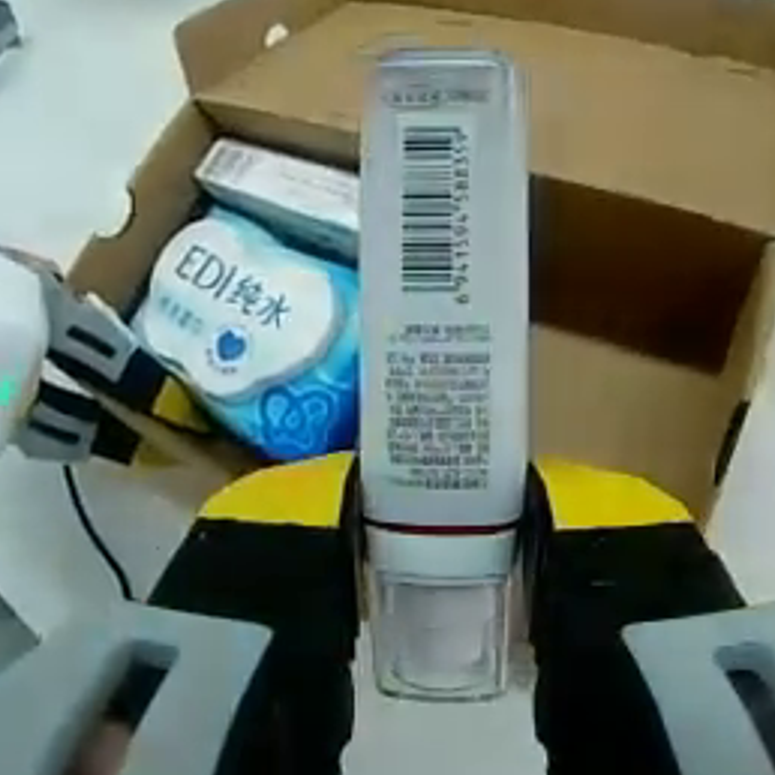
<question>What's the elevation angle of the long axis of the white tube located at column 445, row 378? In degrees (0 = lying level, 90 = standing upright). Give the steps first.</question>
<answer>Ends: upper column 442, row 51; lower column 443, row 698
Axis, lower to upper (right, down, forward): x=-0.01, y=-0.98, z=-0.22
Up: x=-0.30, y=-0.31, z=-0.90
Result: 30 degrees</answer>
